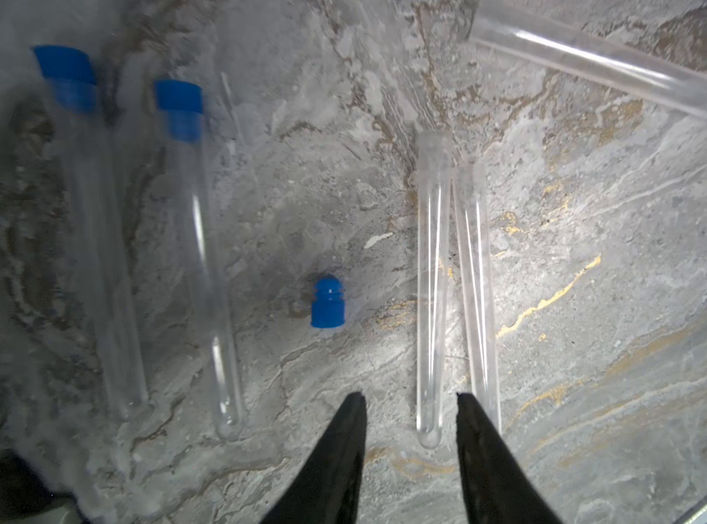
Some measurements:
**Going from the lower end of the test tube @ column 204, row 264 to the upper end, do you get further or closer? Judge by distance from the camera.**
closer

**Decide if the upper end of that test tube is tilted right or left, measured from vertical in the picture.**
left

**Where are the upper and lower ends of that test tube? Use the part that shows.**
column 171, row 79 and column 235, row 438

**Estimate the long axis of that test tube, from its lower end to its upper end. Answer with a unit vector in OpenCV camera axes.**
[-0.10, -0.97, -0.20]

